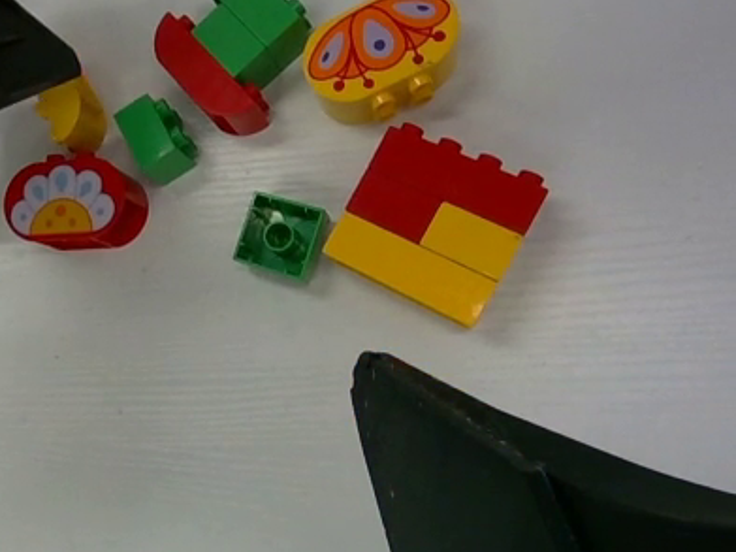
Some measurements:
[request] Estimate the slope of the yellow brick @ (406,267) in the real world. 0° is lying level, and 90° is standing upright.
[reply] 1 degree
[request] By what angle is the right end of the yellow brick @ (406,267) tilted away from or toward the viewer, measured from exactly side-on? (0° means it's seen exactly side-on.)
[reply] Toward the viewer by 6 degrees
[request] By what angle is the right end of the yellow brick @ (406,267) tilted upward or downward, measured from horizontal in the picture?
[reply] Downward by 26 degrees
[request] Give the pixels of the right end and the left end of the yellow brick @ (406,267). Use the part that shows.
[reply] (485,306) and (333,231)
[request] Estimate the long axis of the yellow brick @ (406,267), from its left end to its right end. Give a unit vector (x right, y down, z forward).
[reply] x=0.88, y=0.46, z=-0.13
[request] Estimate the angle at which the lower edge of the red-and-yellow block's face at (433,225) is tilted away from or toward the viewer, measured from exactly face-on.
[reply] Toward the viewer by 11 degrees
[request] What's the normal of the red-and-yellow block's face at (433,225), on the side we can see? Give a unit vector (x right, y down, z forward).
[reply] x=-0.09, y=-0.12, z=-0.99
